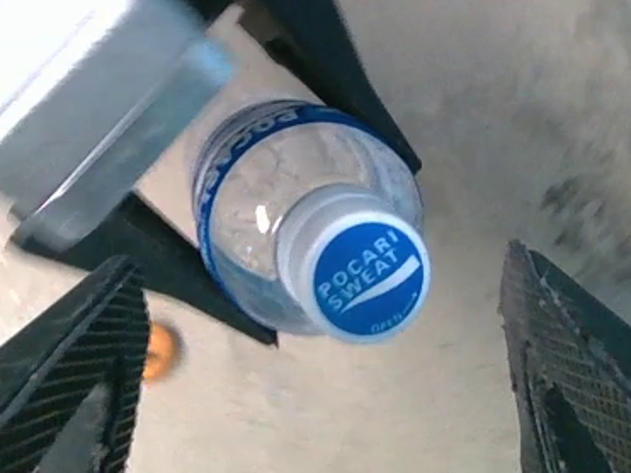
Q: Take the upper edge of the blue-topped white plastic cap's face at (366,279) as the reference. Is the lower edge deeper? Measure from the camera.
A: yes
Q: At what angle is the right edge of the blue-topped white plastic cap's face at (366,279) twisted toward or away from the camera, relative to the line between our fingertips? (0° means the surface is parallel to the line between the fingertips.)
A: away from the camera by 14 degrees
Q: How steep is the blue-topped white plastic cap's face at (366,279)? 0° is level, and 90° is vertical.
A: 30 degrees
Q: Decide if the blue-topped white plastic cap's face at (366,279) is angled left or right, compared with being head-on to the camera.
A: right
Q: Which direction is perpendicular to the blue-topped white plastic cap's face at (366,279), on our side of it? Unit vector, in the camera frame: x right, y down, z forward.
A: (0.22, 0.26, -0.94)
